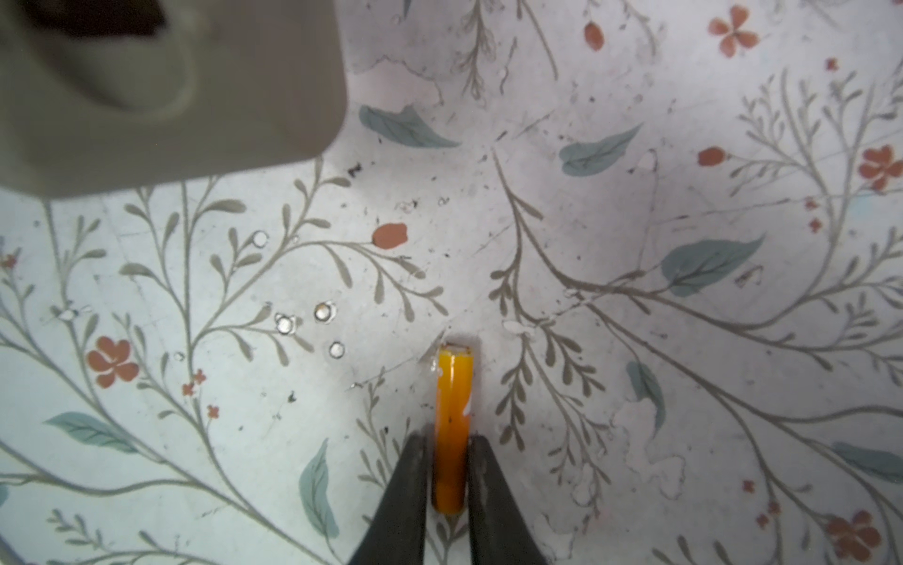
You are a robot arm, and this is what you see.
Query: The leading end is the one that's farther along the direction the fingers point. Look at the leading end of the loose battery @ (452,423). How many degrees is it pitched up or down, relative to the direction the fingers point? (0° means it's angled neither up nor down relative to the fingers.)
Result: Up by 67°
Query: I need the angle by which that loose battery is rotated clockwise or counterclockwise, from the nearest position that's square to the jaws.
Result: Clockwise by 4°
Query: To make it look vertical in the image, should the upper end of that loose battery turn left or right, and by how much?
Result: Turn it left by 4°
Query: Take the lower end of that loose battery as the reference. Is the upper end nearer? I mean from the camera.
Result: Yes
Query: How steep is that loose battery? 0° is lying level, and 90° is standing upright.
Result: 4°
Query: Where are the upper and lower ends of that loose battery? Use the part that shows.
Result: (457,345) and (446,517)
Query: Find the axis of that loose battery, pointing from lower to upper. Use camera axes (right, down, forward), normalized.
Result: [0.07, -0.99, -0.09]
